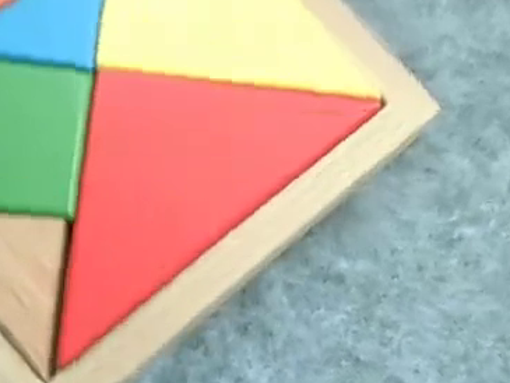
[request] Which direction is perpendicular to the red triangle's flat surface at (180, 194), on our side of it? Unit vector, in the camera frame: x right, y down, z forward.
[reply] (0.10, -0.38, -0.92)
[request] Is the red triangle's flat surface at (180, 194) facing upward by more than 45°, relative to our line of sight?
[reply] No.
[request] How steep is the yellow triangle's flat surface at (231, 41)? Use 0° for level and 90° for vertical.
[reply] 2°.
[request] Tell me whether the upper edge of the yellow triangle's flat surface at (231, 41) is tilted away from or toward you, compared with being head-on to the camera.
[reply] Away from me.
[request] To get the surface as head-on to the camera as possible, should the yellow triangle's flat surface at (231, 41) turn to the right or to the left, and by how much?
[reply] Turn it 5° to the left.
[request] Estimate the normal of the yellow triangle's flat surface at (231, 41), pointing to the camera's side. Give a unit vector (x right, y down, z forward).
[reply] (0.11, -0.38, -0.92)
